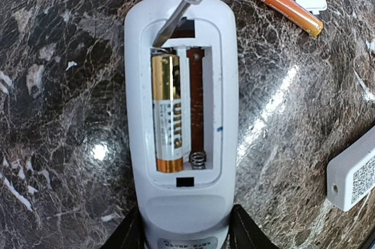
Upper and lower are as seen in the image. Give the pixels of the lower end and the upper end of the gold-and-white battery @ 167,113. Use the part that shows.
170,172 and 165,53
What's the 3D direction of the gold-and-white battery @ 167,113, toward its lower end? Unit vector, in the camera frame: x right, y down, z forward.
[0.03, 0.97, 0.22]
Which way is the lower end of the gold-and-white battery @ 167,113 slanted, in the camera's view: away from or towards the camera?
Away from the camera
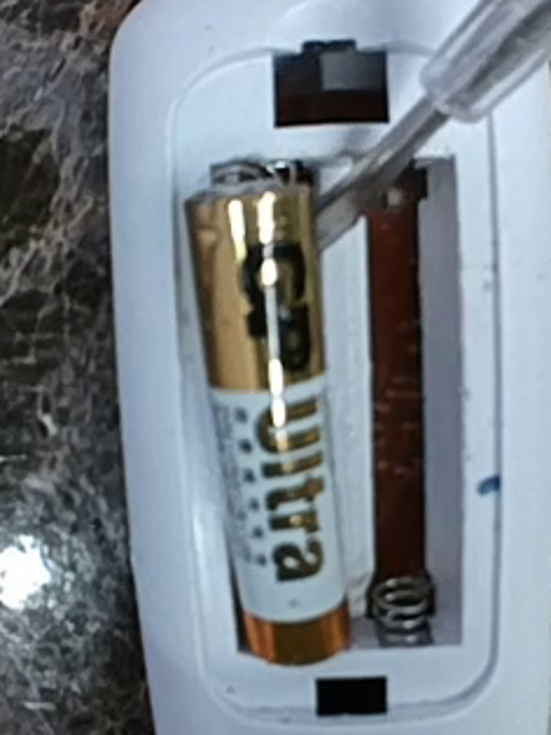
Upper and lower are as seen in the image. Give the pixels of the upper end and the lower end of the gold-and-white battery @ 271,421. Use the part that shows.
250,178 and 297,664
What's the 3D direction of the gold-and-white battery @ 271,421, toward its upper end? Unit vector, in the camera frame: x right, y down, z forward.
[-0.09, -0.97, -0.23]
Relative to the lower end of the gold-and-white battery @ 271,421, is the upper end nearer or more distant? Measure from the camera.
Nearer
